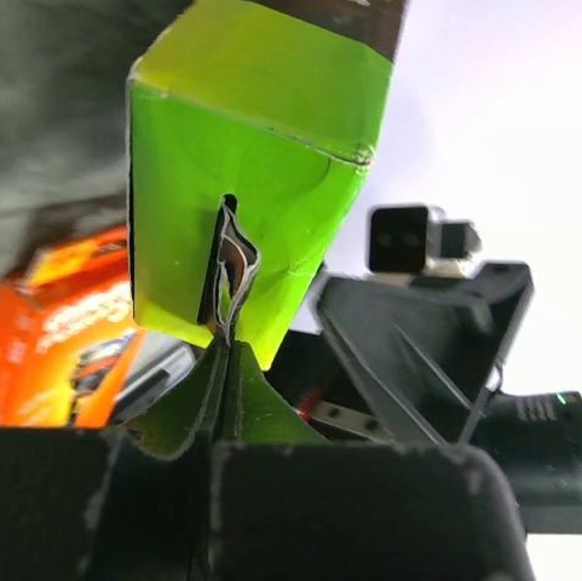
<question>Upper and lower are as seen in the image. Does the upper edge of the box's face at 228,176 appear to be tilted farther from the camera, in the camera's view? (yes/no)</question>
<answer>no</answer>
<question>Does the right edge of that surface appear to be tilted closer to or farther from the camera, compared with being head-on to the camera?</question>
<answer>closer</answer>
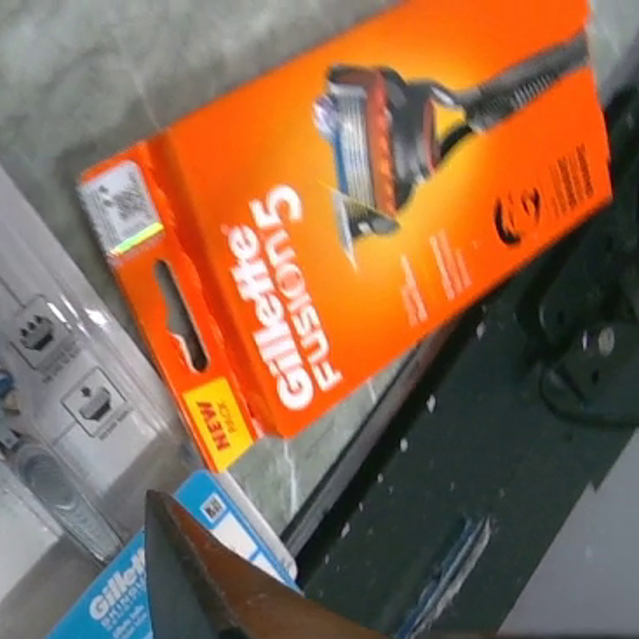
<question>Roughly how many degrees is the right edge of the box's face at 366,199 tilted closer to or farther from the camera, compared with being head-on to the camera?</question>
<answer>46 degrees farther</answer>
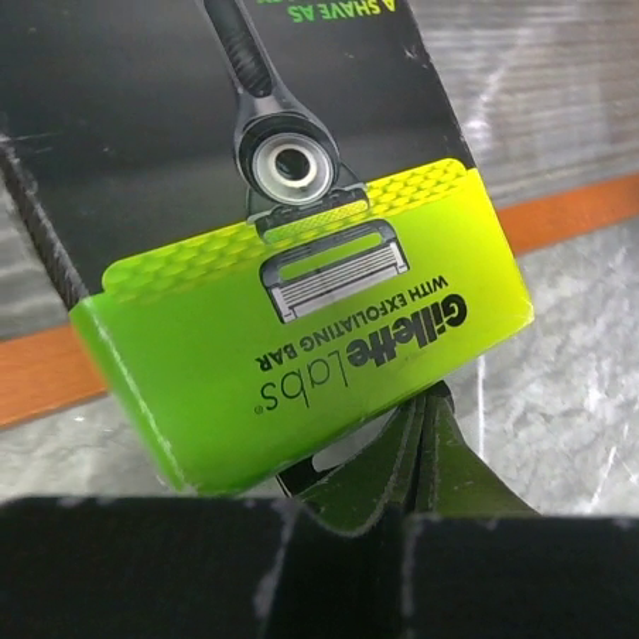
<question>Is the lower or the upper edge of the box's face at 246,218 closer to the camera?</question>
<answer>lower</answer>
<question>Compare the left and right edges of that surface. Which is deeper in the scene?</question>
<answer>right</answer>
